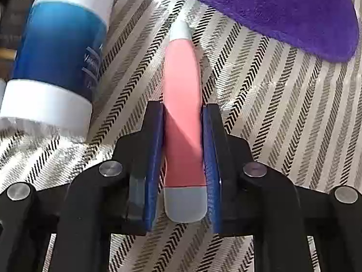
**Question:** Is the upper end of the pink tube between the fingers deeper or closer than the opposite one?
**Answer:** deeper

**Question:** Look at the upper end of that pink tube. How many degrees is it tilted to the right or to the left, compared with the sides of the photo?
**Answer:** to the left by 1 degree

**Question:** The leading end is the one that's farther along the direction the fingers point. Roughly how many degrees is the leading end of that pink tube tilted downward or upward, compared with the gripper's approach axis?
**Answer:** upward by 42 degrees

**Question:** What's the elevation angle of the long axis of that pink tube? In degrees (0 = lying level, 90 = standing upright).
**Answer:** 2 degrees

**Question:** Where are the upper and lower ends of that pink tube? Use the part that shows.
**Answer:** (181,17) and (185,223)

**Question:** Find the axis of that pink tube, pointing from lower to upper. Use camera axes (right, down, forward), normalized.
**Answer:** x=-0.01, y=-0.97, z=0.23

